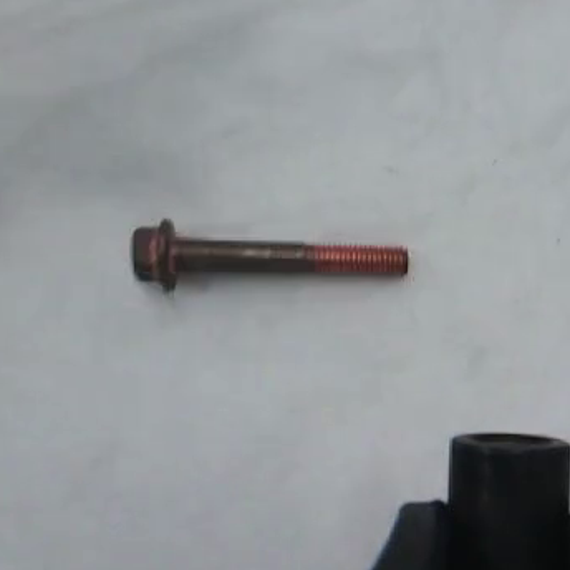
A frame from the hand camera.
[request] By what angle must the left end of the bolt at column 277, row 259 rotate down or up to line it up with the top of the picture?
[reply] Turn it 1 deg down
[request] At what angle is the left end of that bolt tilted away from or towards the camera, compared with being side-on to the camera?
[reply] 2 deg towards
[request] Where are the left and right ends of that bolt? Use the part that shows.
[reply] column 133, row 255 and column 408, row 262
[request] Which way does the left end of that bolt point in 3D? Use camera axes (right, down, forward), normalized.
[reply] x=-1.00, y=-0.01, z=-0.05
